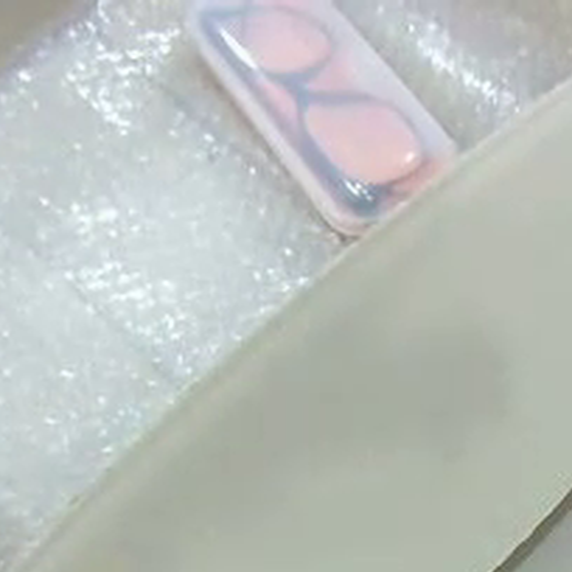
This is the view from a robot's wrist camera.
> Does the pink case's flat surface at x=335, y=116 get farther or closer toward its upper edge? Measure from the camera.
Farther
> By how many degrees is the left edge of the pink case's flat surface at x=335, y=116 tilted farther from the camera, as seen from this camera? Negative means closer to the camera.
6
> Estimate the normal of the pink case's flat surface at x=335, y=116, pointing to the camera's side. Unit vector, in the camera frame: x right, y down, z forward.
[-0.13, -0.49, -0.86]
